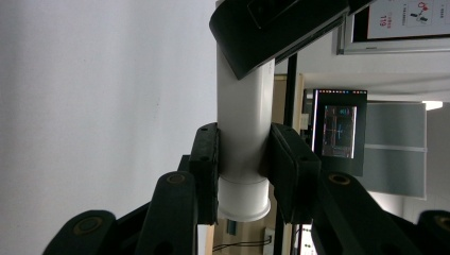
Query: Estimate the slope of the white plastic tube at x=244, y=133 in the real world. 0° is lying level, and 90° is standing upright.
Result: 2 degrees.
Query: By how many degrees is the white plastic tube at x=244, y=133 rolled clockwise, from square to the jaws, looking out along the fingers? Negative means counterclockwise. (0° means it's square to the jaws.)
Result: 1
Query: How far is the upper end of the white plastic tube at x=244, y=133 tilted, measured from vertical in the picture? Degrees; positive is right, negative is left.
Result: 3
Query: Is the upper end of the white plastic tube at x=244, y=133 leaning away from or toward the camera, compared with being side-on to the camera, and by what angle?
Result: Toward the camera by 20 degrees.
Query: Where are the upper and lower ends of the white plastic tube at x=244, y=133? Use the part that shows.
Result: x=248, y=47 and x=240, y=221
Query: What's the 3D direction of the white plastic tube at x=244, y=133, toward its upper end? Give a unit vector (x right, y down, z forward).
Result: x=0.02, y=-0.96, z=-0.28
